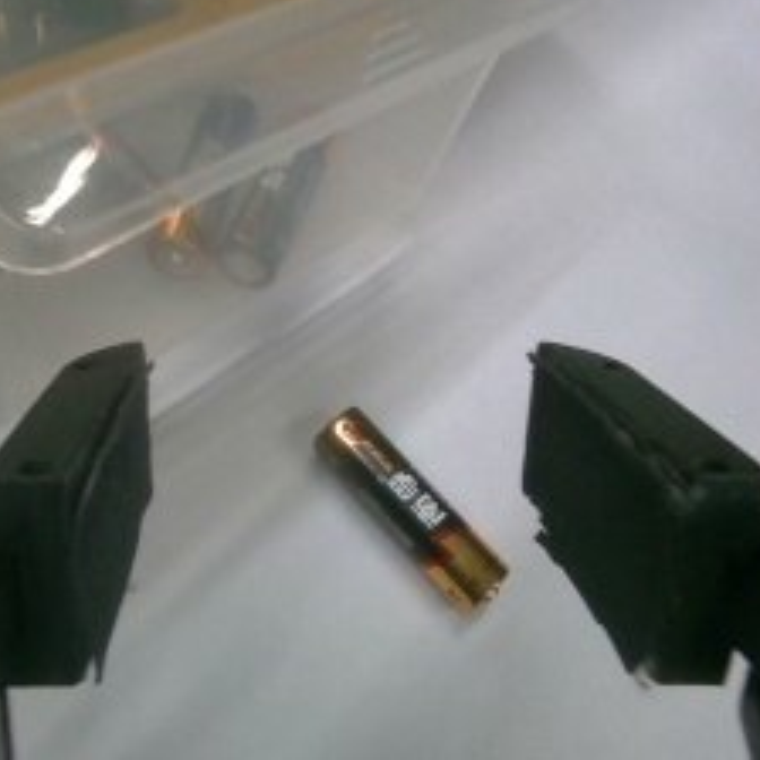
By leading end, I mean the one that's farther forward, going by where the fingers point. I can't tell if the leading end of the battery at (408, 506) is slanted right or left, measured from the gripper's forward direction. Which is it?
Left
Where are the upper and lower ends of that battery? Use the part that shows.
(332, 420) and (490, 598)
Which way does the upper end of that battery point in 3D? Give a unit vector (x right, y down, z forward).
[-0.67, -0.72, 0.17]
